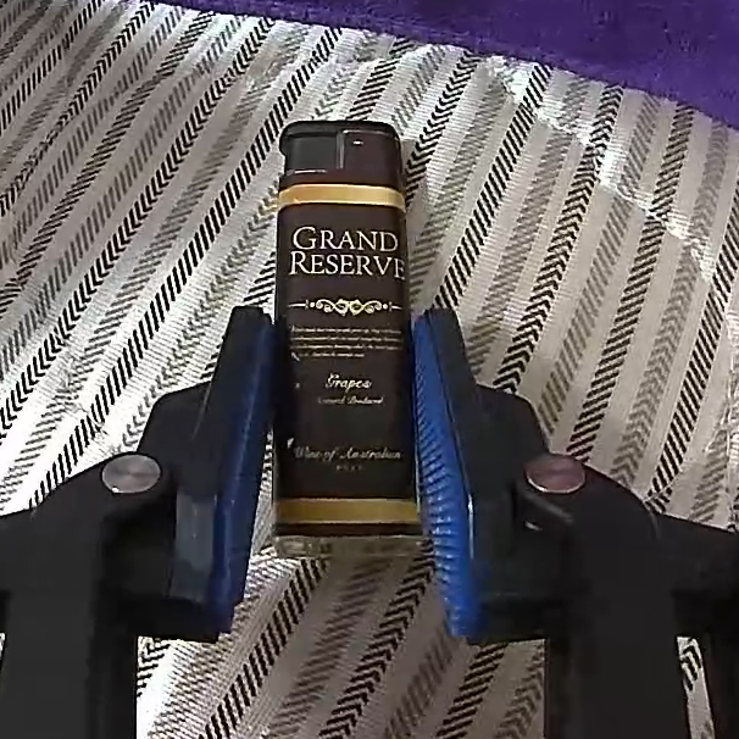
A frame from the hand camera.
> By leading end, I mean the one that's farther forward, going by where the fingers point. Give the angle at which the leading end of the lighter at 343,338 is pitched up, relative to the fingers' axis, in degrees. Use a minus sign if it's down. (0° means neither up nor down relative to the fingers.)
43
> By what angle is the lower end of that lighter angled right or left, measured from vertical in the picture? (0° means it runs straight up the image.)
Right by 1 degree
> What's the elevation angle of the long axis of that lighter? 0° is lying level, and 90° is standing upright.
2 degrees
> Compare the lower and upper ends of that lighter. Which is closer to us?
The lower end
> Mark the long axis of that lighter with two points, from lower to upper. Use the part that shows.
345,553 and 341,121
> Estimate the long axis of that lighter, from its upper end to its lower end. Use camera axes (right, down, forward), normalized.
x=0.02, y=0.97, z=-0.26
